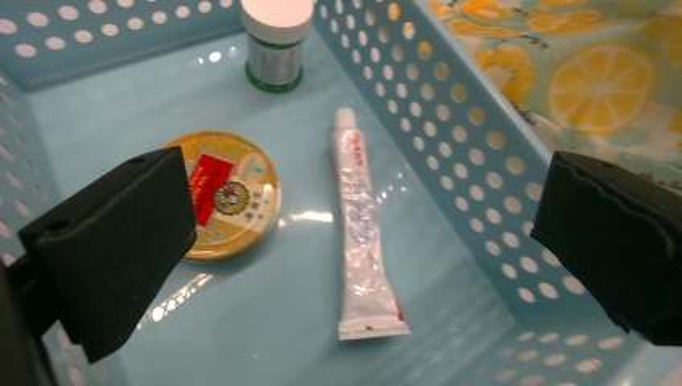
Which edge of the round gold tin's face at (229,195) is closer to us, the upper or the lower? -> the lower edge
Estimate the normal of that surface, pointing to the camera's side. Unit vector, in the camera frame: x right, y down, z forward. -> [0.16, -0.35, -0.92]
